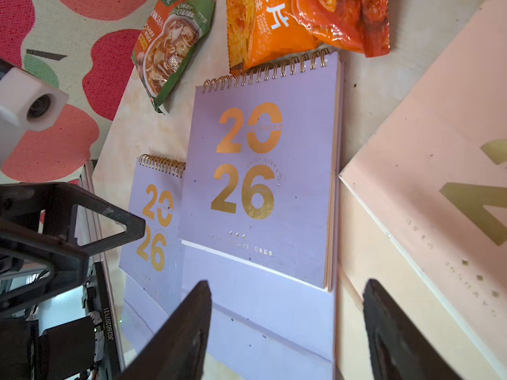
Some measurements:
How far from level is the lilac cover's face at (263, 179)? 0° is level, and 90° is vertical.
4°.
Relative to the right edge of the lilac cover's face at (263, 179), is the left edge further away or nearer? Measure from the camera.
Further away.
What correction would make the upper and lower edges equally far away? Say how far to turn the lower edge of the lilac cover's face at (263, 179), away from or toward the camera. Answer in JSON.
{"turn": "away", "degrees": 5}
